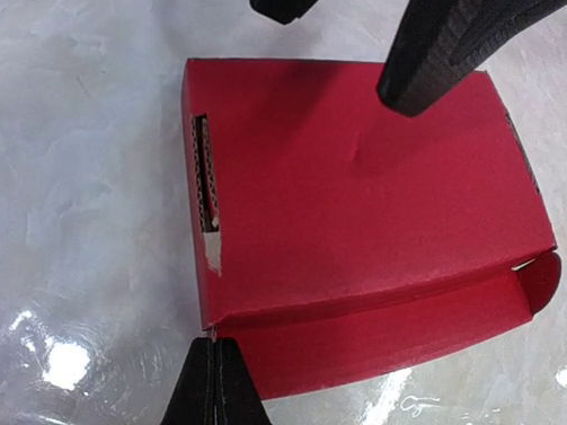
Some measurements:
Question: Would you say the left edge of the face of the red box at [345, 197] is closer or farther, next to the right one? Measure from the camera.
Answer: Closer

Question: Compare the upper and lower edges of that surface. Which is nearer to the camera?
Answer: The lower edge

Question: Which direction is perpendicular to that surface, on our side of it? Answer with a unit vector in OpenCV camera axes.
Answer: (0.23, -0.33, -0.92)

